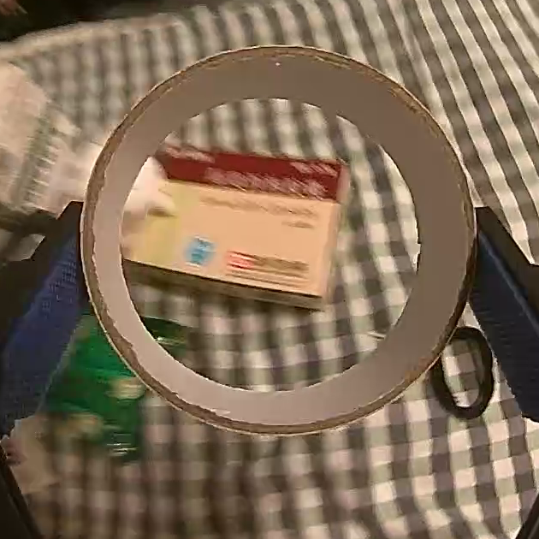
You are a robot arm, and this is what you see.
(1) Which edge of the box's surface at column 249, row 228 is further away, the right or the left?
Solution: Left
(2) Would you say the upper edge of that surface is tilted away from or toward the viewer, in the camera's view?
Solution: Away
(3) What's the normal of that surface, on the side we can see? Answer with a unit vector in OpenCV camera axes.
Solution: x=-0.21, y=-0.30, z=-0.93
